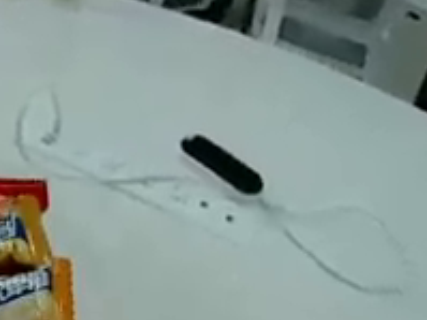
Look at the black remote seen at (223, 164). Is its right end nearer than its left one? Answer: yes
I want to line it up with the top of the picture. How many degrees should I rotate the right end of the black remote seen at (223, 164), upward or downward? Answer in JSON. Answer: {"turn": "up", "degrees": 33}
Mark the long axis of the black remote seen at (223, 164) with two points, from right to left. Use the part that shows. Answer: (261, 190) and (184, 139)
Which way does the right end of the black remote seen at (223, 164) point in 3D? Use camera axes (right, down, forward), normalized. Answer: [0.80, 0.51, -0.30]
